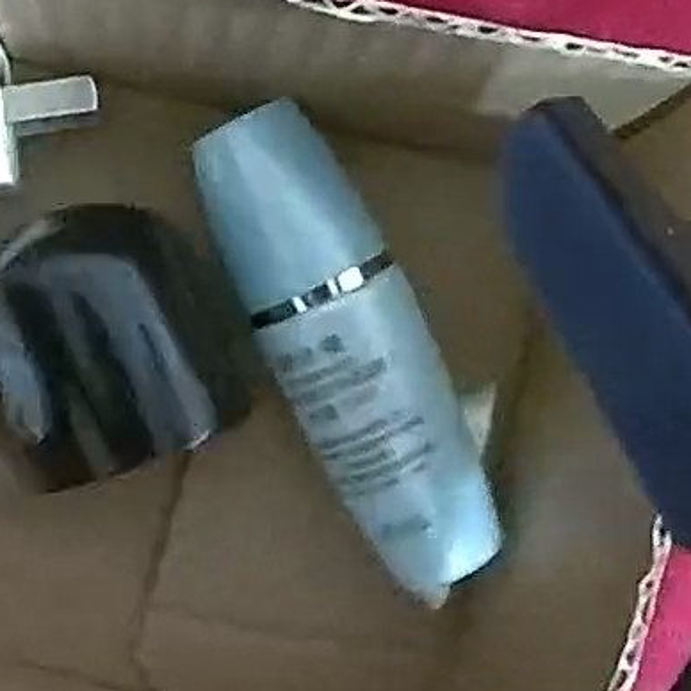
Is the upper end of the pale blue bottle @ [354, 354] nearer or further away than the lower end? Nearer
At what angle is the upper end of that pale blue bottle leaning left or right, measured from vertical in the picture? Left by 25 deg
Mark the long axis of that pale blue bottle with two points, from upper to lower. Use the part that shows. [240, 113] and [464, 592]
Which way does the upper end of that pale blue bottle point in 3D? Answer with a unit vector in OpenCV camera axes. [-0.42, -0.89, -0.17]
